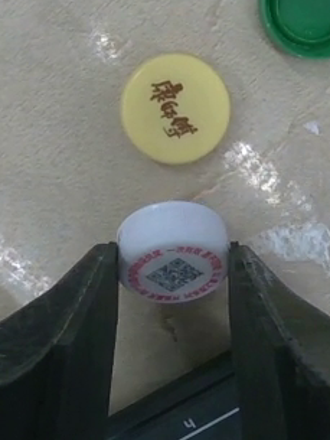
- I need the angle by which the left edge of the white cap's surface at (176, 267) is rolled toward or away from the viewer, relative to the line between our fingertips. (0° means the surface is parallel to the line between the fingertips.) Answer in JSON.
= {"direction": "toward", "degrees": 7}
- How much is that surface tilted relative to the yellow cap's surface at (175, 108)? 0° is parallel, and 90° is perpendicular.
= 38 deg
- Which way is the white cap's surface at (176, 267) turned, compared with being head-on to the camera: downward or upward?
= down
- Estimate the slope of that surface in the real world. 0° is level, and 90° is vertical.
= 36 deg
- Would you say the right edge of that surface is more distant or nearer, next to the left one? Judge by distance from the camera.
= more distant
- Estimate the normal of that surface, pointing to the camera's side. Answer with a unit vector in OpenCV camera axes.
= x=0.10, y=0.76, z=-0.64
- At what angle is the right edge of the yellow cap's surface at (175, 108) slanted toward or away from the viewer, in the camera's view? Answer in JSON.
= {"direction": "away", "degrees": 1}
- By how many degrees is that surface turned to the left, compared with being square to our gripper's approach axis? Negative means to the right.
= -2
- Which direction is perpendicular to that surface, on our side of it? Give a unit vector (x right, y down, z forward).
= x=0.01, y=0.21, z=-0.98
